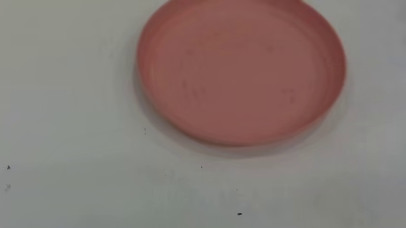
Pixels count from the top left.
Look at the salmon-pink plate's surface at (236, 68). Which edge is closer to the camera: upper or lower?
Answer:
The lower edge.
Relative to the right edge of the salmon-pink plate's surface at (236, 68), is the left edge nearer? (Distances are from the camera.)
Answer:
Yes.
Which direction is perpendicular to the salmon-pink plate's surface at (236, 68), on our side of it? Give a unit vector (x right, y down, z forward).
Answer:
(0.08, -0.59, -0.80)
